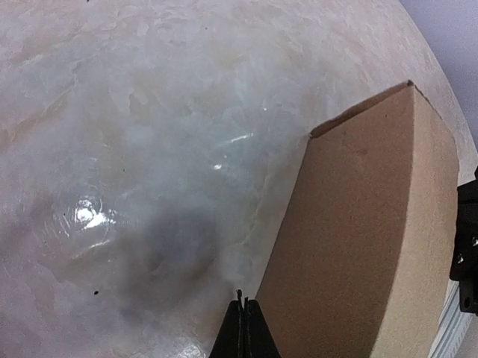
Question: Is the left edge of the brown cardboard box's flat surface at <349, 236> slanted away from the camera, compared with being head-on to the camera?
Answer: Yes.

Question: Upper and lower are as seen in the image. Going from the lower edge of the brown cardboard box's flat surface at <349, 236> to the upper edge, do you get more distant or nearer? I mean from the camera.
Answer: More distant.

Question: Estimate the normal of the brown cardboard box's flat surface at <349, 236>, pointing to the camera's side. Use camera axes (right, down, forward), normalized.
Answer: x=-0.84, y=-0.45, z=-0.29

